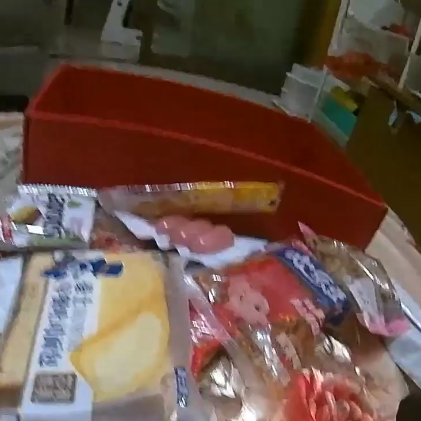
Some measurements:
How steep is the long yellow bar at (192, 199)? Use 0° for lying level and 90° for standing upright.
16°

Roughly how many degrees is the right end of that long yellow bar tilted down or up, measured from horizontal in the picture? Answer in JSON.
{"direction": "up", "degrees": 2}

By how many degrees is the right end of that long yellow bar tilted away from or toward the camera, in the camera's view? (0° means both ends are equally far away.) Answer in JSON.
{"direction": "away", "degrees": 7}

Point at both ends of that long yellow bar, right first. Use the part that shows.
(284, 198) and (99, 205)

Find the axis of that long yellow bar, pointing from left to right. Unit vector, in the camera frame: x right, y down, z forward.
[0.99, -0.06, 0.16]

